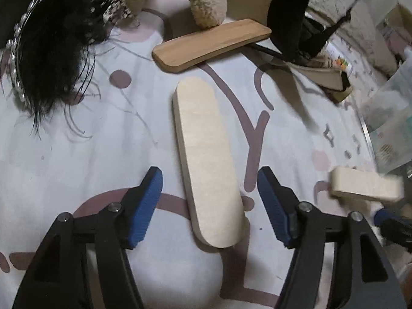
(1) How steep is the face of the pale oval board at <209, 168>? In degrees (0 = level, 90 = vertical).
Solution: 6°
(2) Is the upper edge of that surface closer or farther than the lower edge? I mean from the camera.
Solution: farther
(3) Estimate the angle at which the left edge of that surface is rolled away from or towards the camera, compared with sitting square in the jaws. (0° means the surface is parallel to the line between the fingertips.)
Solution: towards the camera by 17°
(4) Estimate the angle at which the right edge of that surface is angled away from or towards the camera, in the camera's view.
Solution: away from the camera by 19°
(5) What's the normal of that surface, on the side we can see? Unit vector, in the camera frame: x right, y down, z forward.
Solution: x=0.29, y=-0.33, z=-0.90
